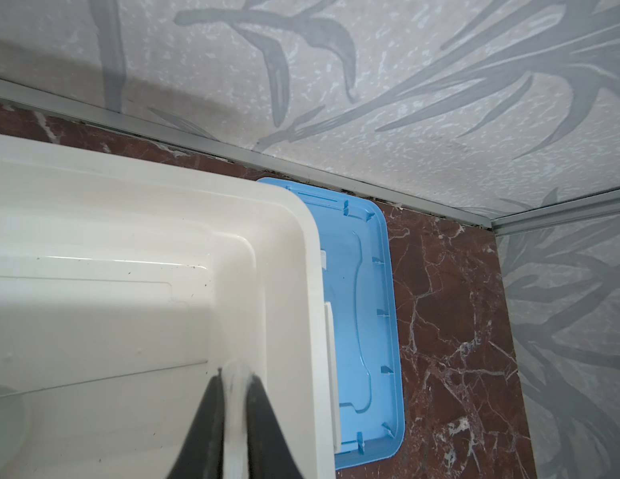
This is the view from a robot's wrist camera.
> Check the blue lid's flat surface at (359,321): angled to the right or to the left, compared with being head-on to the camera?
right
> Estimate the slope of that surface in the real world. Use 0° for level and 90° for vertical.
1 deg
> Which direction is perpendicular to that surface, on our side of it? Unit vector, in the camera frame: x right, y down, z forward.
x=0.59, y=-0.20, z=-0.78
